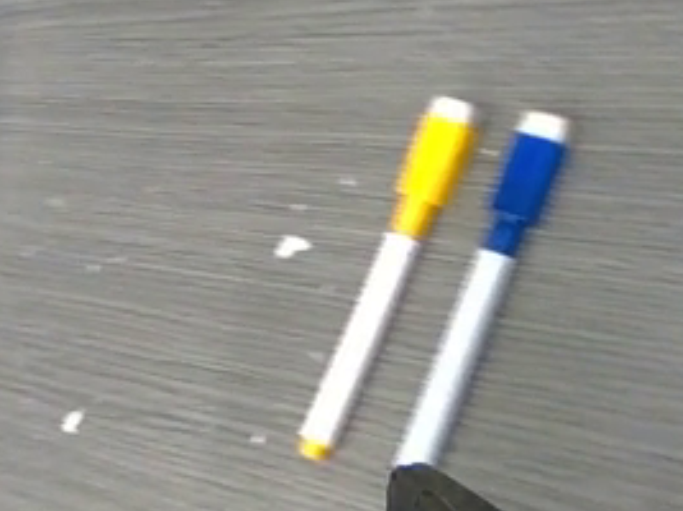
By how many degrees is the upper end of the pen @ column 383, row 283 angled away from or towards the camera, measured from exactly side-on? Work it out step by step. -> Ends: upper column 461, row 100; lower column 308, row 457
Axis, lower to upper (right, down, forward): [0.38, -0.92, -0.06]
Result: towards the camera by 4 deg
